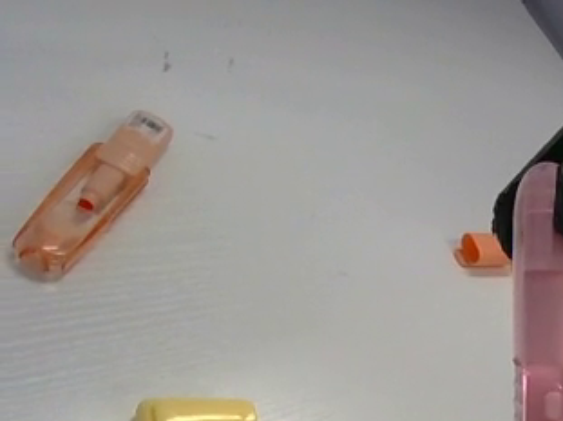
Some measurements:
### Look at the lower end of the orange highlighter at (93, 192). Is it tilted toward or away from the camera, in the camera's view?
toward the camera

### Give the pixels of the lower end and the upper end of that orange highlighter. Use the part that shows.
(24, 269) and (160, 118)

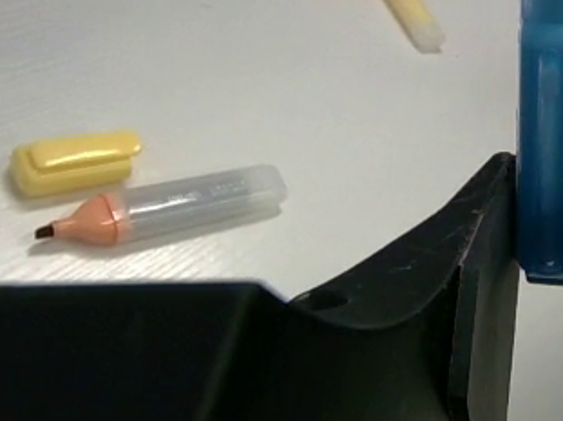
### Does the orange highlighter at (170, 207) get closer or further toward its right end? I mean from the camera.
further

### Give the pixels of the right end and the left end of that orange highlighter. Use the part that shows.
(284, 184) and (35, 236)

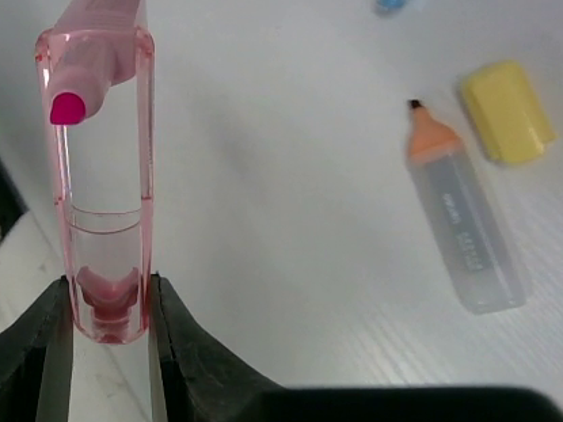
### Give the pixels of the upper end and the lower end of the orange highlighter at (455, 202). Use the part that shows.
(416, 99) and (495, 311)

